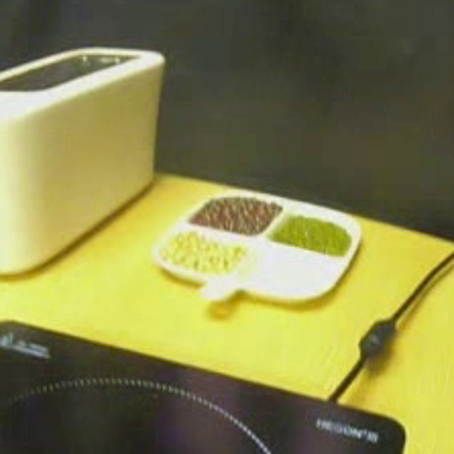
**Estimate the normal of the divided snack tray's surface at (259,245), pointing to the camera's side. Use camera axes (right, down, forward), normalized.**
(0.06, -0.87, -0.49)

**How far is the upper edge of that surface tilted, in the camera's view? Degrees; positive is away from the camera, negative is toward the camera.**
59

